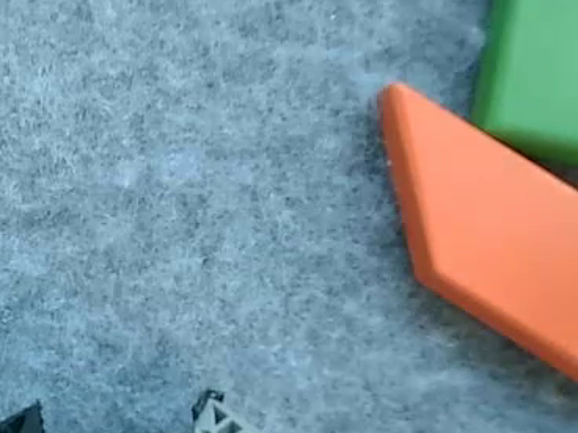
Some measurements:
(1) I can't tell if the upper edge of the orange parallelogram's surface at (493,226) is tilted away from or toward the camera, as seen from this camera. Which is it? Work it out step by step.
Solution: Normal (right, down, forward): [0.16, -0.17, -0.97]
Result: away
